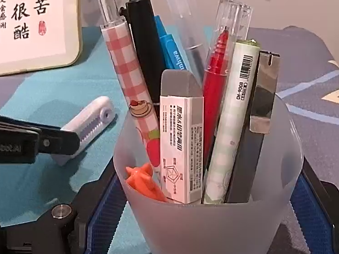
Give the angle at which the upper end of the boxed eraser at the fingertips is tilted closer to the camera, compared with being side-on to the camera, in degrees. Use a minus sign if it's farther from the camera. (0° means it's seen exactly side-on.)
15

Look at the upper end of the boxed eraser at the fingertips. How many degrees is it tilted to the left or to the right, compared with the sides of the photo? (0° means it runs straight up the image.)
0°

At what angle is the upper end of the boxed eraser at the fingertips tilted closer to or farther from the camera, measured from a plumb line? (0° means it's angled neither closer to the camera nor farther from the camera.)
29° farther from the camera

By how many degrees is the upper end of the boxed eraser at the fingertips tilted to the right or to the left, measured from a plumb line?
6° to the right

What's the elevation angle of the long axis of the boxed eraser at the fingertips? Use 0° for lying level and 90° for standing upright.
61°

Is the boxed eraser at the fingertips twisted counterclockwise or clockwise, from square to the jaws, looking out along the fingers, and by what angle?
1° clockwise

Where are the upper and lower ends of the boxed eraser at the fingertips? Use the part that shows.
(181, 70) and (181, 204)

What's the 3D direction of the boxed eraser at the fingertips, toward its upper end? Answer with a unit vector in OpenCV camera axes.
[0.00, -0.98, -0.20]

